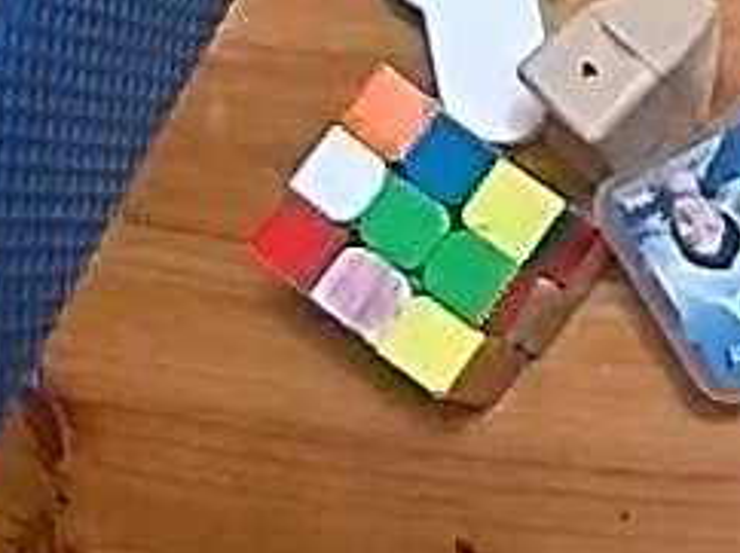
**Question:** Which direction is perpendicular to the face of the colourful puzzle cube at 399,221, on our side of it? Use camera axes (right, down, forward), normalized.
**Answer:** (-0.31, -0.14, -0.94)

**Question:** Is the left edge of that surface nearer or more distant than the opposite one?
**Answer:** More distant.

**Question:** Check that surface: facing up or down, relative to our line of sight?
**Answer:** Up.

